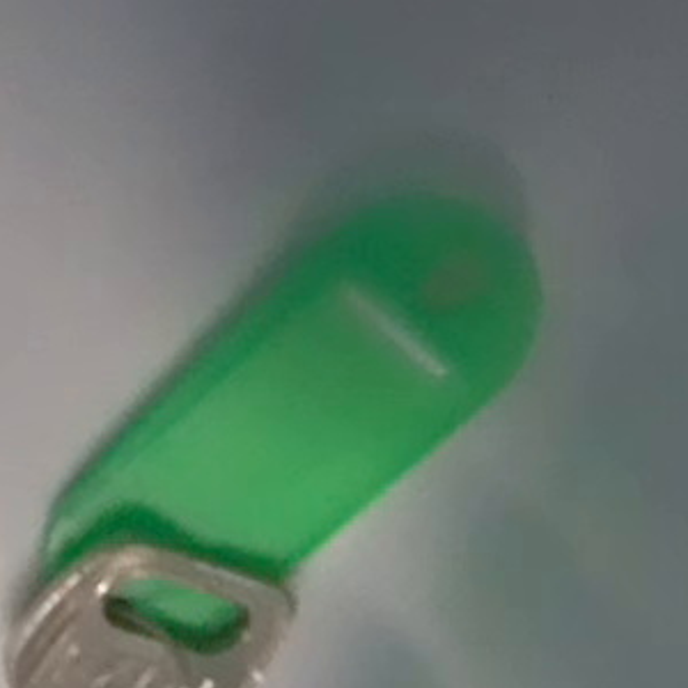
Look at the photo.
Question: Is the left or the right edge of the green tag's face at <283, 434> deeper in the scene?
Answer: the right edge

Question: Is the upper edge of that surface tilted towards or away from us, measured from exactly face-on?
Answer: towards us

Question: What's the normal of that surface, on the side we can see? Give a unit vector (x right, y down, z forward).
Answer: [0.34, 0.50, -0.80]

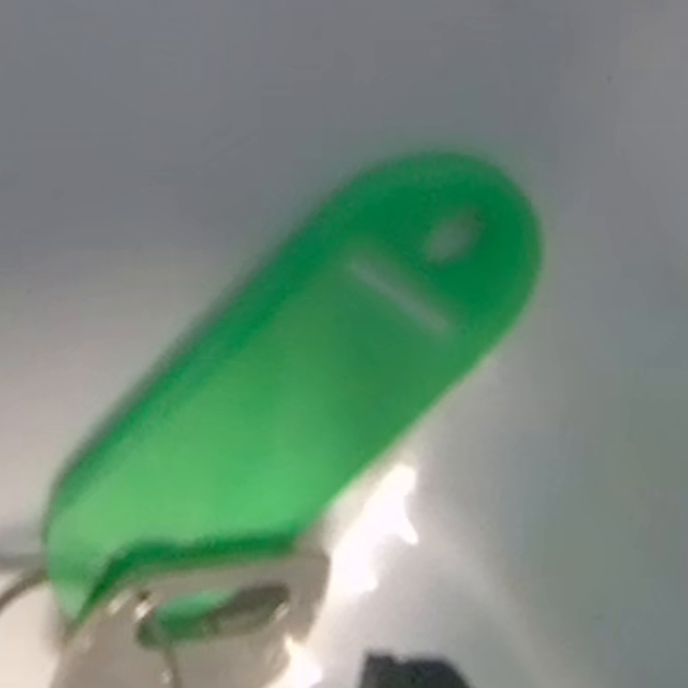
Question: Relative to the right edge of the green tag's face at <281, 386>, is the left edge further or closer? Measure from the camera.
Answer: closer

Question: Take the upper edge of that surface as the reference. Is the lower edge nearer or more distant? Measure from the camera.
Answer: more distant

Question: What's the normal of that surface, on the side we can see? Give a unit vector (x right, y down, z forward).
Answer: [0.41, 0.63, -0.67]

